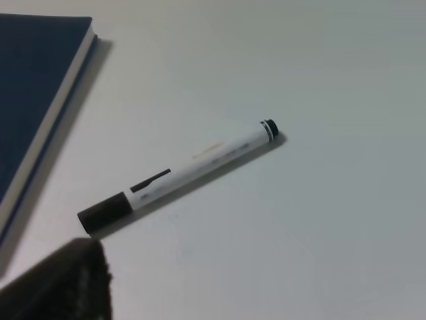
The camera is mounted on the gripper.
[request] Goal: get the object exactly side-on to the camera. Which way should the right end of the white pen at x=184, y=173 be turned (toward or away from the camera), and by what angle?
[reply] turn it toward the camera by 6°
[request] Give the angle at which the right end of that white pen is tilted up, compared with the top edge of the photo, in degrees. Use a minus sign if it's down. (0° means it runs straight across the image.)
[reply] 26
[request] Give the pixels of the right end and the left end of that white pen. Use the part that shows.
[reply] x=277, y=127 and x=81, y=223
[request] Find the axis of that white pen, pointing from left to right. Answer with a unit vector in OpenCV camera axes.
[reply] x=0.89, y=-0.44, z=0.14
